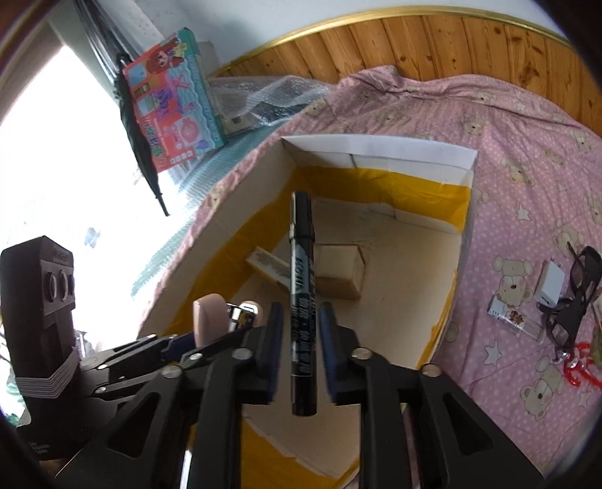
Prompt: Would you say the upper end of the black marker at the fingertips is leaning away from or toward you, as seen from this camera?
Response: Away from me.

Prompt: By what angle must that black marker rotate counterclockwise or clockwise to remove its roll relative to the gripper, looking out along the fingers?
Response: Turn it 2° clockwise.

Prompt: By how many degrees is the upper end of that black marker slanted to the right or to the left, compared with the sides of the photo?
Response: 1° to the left.

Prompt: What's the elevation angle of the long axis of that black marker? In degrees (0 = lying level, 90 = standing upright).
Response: 12°.

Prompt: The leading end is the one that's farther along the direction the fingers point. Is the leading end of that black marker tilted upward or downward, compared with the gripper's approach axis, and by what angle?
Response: 53° upward.

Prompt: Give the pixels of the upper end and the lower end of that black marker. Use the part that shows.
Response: 300,191 and 305,416

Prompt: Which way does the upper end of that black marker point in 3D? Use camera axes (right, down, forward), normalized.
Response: [-0.03, -0.92, 0.40]

